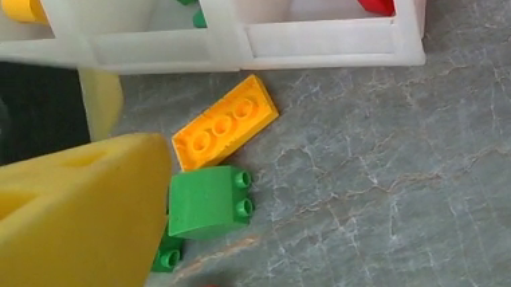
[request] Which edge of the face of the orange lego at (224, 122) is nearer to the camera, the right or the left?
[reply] Right.
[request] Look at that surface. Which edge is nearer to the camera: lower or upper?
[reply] Lower.
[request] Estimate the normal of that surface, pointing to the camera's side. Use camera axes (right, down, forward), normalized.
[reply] (-0.53, -0.16, -0.83)
